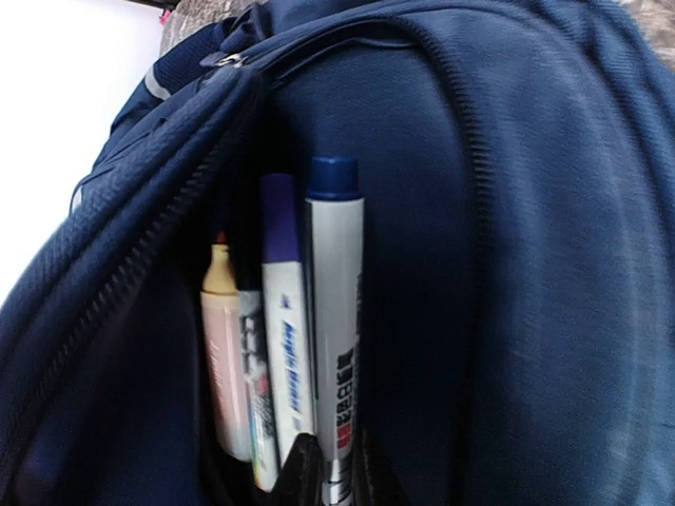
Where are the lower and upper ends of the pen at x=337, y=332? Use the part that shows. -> x=333, y=505 and x=339, y=158
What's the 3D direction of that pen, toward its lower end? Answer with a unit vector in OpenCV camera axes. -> (-0.01, 0.98, 0.19)
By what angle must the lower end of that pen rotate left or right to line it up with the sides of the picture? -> Turn it 1 degree right
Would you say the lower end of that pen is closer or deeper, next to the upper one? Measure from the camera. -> Deeper
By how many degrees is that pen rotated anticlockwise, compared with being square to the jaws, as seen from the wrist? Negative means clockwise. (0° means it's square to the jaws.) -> -2
